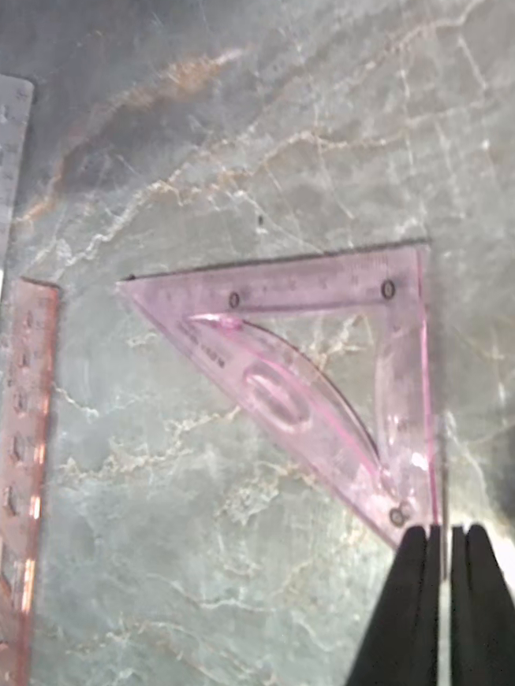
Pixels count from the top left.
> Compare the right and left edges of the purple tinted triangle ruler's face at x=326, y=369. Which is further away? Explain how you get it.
Normal (right, down, forward): [-0.72, 0.06, -0.69]
Result: The left edge.
